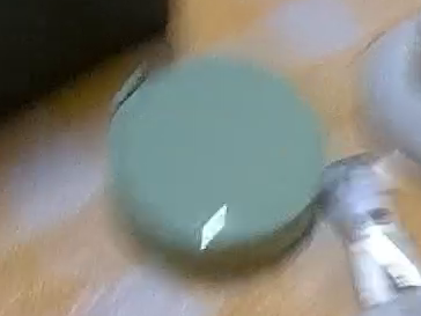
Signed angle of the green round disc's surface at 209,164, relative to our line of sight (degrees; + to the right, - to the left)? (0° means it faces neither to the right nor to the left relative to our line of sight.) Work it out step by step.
Normal (right, down, forward): [0.01, -0.55, -0.83]
Result: 1

